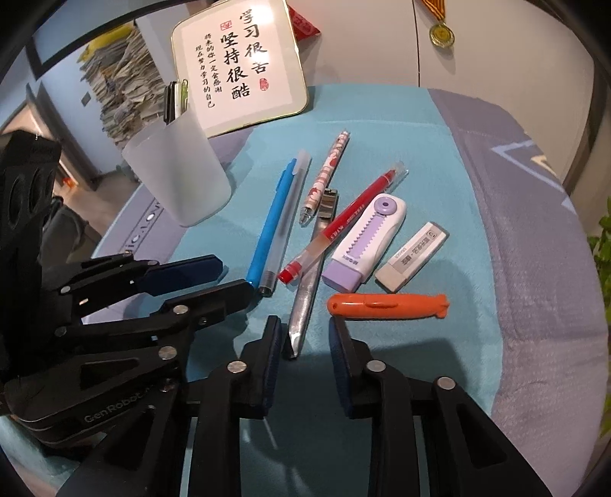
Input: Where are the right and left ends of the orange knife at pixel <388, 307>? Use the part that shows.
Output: <449, 306> and <327, 305>
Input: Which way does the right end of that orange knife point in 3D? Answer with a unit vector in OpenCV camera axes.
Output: [0.98, 0.01, -0.19]
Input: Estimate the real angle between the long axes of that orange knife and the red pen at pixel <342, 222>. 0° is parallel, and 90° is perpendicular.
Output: 54 deg
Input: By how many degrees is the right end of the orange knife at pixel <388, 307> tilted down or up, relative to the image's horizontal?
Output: Down by 1 deg
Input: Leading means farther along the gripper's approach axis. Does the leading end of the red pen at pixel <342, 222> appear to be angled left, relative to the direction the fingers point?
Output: No
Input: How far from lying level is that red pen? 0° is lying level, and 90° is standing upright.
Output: 3 deg
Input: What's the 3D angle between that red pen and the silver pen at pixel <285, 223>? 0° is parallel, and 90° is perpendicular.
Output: 33 deg
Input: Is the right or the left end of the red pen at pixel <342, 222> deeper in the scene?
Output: Right
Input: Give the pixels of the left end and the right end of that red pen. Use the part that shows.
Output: <282, 282> and <402, 162>
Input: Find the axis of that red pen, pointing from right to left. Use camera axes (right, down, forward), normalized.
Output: [-0.67, 0.65, -0.36]
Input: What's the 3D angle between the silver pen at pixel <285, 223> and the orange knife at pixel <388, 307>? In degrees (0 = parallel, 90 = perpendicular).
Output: 87 deg
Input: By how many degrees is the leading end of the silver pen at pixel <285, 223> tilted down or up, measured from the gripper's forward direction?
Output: Up by 44 deg
